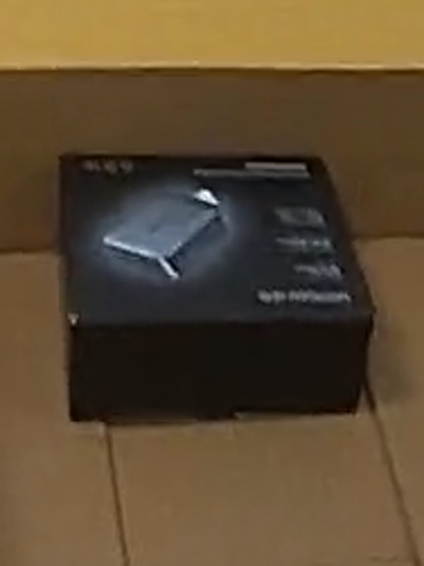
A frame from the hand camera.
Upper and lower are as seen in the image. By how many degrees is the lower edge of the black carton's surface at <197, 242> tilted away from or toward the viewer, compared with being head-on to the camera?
toward by 54 deg

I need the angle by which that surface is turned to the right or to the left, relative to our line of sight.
right by 8 deg

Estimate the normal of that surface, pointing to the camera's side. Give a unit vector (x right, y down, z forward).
[0.08, -0.79, -0.61]

